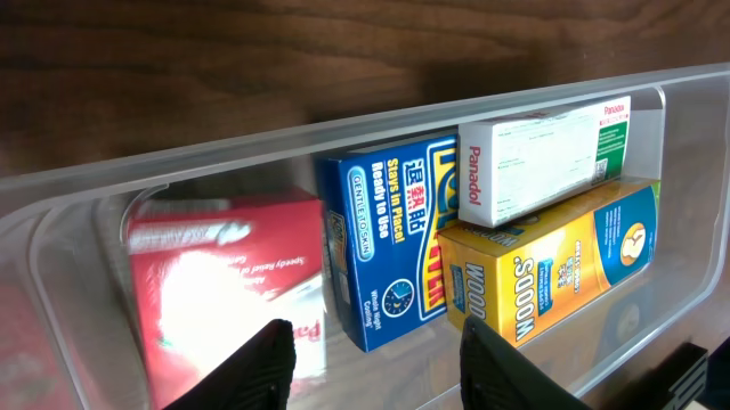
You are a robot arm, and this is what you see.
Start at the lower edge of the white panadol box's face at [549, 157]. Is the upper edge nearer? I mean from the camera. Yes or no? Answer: yes
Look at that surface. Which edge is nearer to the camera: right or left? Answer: the left edge
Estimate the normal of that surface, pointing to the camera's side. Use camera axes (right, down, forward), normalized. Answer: [0.50, 0.22, -0.84]
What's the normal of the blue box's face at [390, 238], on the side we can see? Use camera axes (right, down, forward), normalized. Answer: [0.51, 0.21, -0.84]
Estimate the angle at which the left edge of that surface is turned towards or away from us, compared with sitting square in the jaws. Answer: towards us by 31°
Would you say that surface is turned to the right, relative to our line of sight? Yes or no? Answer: yes
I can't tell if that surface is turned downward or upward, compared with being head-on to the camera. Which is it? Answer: downward
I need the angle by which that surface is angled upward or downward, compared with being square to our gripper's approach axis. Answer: upward by 12°
